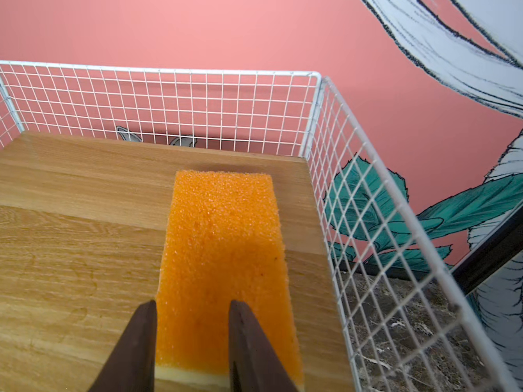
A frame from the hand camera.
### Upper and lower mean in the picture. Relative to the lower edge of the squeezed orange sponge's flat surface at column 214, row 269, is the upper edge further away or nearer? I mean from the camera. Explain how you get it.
Normal (right, down, forward): x=0.10, y=-0.69, z=-0.71
Result: Further away.

